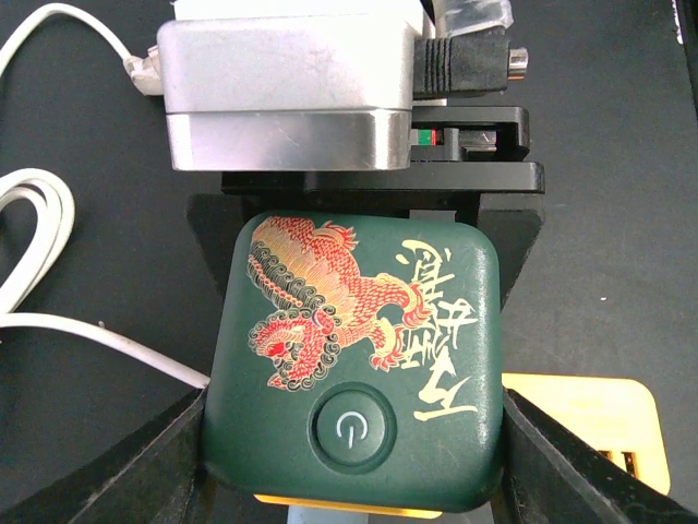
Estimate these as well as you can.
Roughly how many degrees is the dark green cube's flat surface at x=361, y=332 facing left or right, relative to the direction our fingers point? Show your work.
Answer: Normal (right, down, forward): (-0.01, -0.34, -0.94)
Fingers: (0.02, -0.42, 0.91)
Result: Right by 1 degree.
